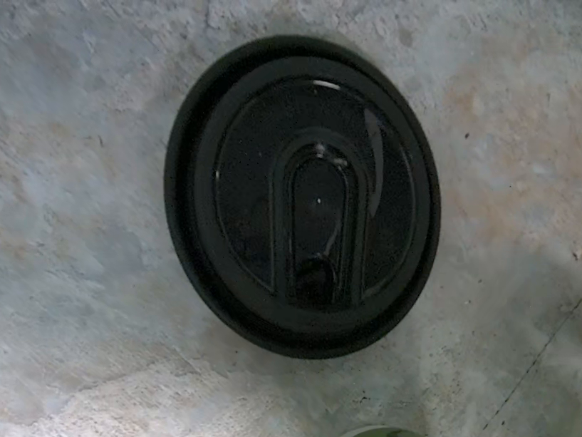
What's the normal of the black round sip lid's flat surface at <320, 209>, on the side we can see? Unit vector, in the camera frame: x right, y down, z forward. x=0.13, y=-0.14, z=-0.98
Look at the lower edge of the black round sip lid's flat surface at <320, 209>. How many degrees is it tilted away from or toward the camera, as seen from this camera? toward the camera by 9°
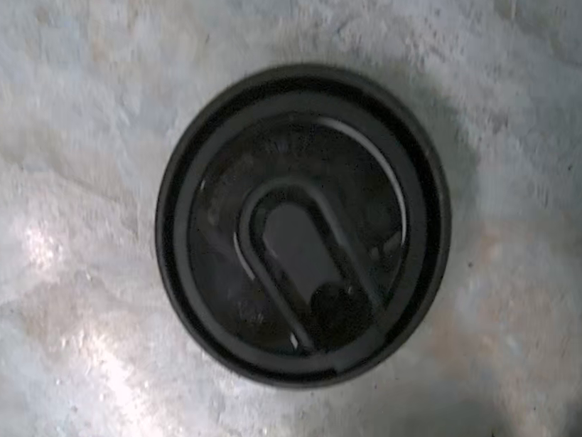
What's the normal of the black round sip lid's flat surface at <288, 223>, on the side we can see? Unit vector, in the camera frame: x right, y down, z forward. x=-0.04, y=-0.01, z=-1.00
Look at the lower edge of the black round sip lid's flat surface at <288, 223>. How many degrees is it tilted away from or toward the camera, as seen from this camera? 0°
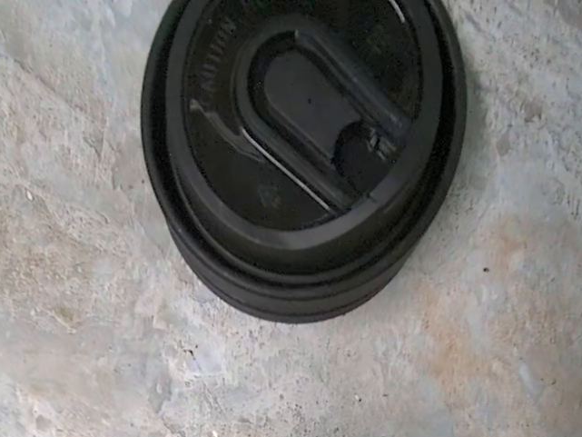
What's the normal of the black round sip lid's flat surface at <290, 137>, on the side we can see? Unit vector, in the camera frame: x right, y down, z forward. x=-0.02, y=-0.28, z=-0.96
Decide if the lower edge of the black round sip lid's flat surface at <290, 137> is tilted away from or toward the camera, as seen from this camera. toward the camera
